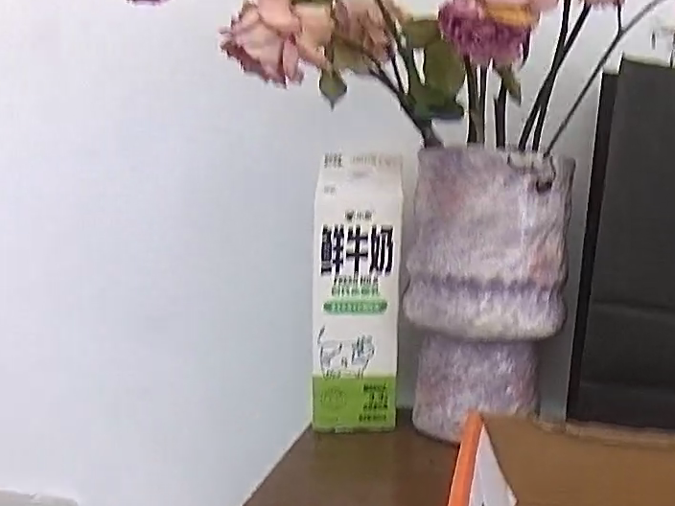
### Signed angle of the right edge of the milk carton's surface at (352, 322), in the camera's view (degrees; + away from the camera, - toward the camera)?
0

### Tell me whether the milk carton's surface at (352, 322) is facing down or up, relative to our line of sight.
Down.

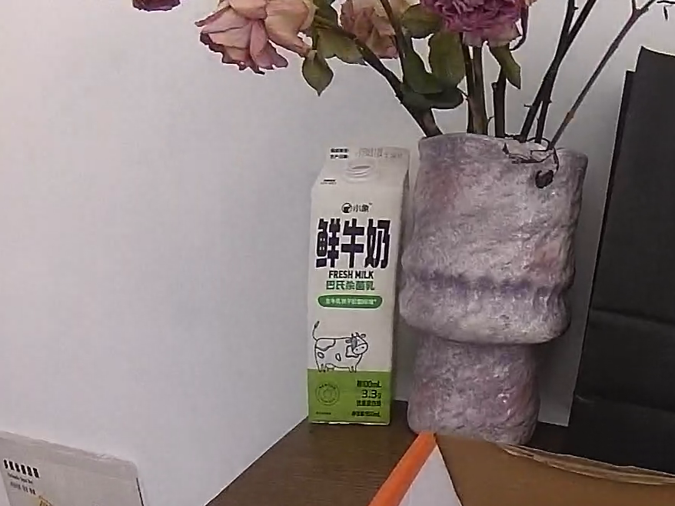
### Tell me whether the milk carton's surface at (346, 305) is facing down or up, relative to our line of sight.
Down.

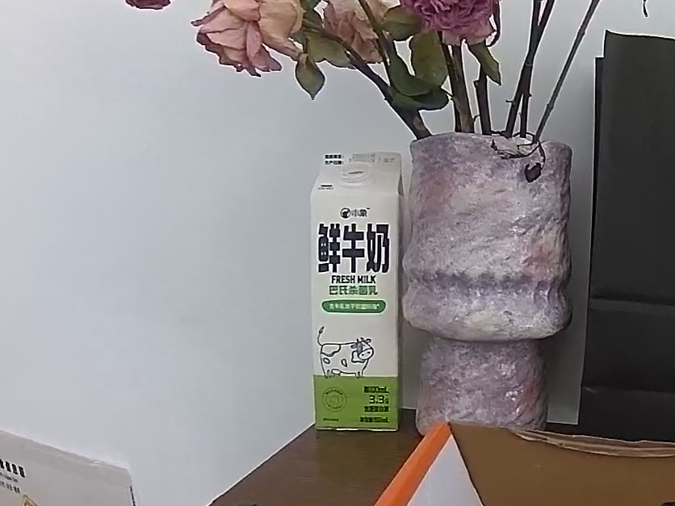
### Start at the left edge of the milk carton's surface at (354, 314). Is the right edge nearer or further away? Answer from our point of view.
Nearer.

